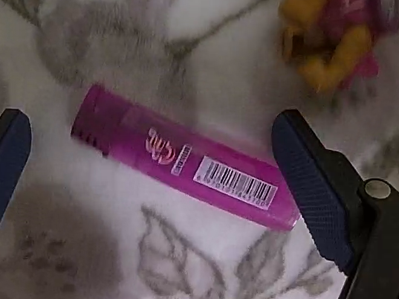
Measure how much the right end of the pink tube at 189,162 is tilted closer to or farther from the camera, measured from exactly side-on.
10 degrees farther
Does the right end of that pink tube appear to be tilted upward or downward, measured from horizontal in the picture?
Down
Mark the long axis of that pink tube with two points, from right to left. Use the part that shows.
302,211 and 79,104
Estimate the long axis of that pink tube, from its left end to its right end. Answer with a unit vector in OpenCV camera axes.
(0.88, 0.44, 0.16)
